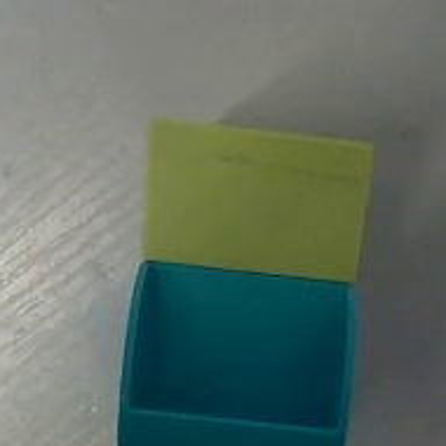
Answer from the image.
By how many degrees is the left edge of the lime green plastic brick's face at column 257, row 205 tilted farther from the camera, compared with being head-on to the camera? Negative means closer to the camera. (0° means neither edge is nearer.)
-3

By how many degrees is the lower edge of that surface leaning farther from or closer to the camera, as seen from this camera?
Closer to the camera by 10 degrees.

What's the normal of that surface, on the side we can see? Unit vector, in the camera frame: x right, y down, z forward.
[0.01, -0.15, -0.99]

